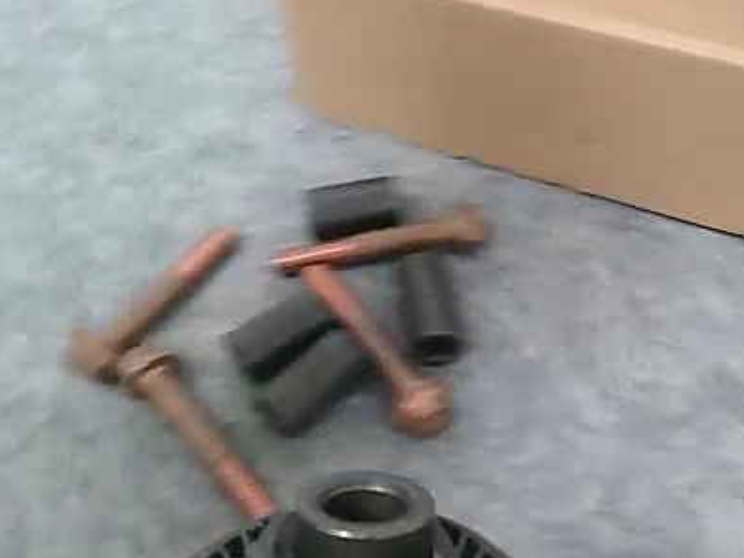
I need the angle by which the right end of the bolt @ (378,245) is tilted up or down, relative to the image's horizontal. 10 deg up
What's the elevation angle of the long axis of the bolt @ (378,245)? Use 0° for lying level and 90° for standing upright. 4 deg
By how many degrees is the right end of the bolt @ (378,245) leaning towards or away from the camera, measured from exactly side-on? 1 deg away from the camera
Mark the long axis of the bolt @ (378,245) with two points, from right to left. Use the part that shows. (485,226) and (271,263)
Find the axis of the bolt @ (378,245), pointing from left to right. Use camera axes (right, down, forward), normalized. x=0.98, y=-0.17, z=0.01
